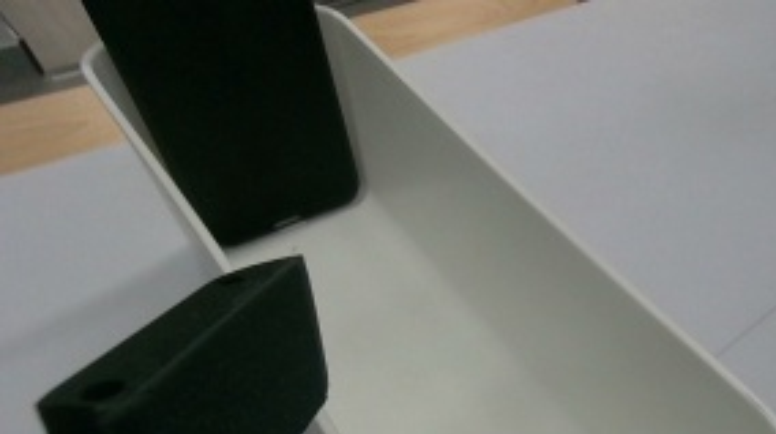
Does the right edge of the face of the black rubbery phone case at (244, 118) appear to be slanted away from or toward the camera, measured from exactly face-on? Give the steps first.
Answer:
Normal (right, down, forward): (0.43, 0.44, -0.79)
Result: away from the camera
